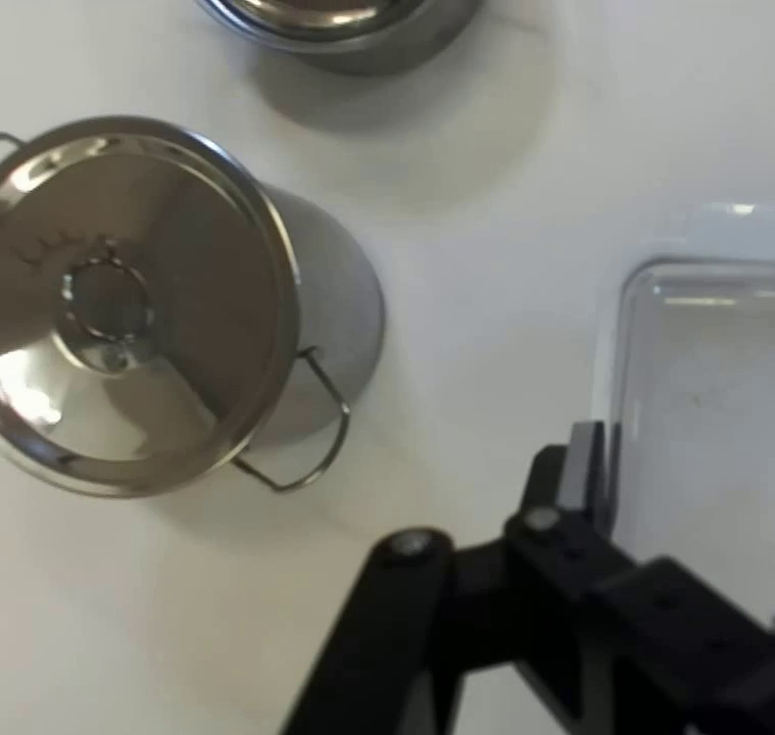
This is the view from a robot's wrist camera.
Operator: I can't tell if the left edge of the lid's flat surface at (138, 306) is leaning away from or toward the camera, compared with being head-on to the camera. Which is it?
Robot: away from the camera
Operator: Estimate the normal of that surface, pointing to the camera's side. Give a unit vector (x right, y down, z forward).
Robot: [-0.35, 0.00, -0.94]
